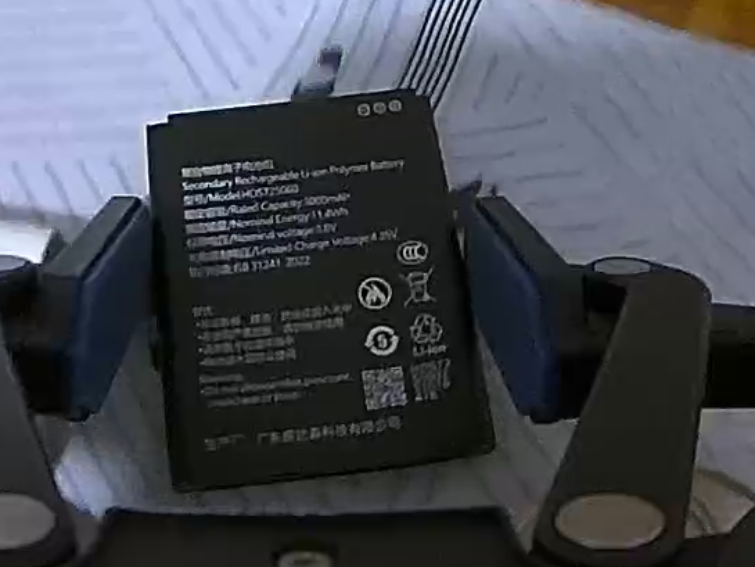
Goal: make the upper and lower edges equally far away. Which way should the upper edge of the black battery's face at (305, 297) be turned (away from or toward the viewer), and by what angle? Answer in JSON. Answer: {"turn": "toward", "degrees": 12}
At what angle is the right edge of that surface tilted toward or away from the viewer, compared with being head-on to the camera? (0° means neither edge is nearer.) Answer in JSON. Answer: {"direction": "away", "degrees": 1}
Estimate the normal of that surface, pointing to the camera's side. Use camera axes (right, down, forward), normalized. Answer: [0.08, -0.23, -0.97]
